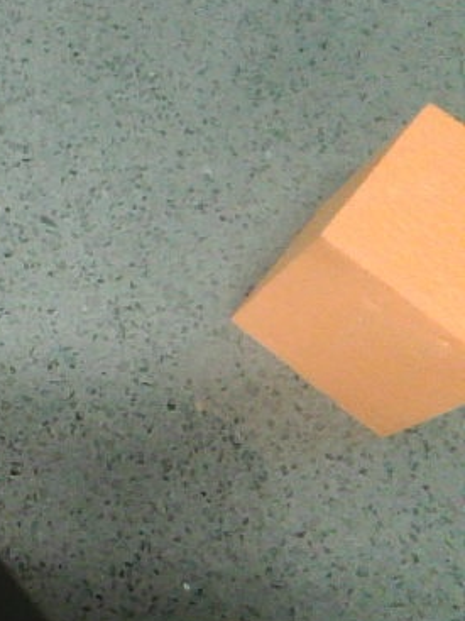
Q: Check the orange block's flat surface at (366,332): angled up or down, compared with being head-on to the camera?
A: down
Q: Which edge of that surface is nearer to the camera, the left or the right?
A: the right edge
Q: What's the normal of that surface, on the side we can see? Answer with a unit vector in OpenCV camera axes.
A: [-0.53, 0.67, -0.52]
